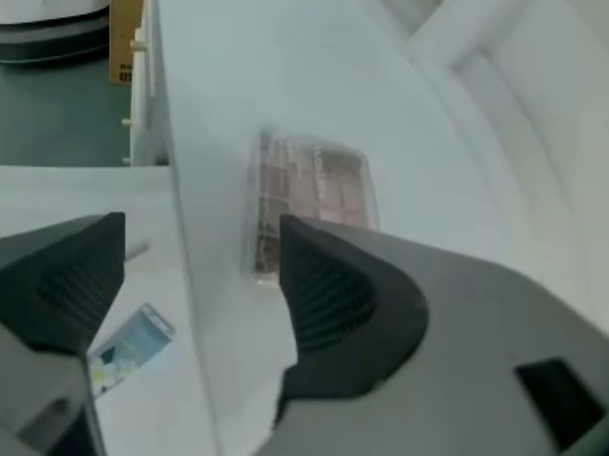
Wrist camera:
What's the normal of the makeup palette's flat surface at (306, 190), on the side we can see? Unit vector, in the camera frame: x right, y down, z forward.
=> (0.55, -0.17, -0.82)
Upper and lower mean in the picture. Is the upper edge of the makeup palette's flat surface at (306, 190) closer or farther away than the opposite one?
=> farther away
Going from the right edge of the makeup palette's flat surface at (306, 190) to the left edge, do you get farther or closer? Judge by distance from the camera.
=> closer
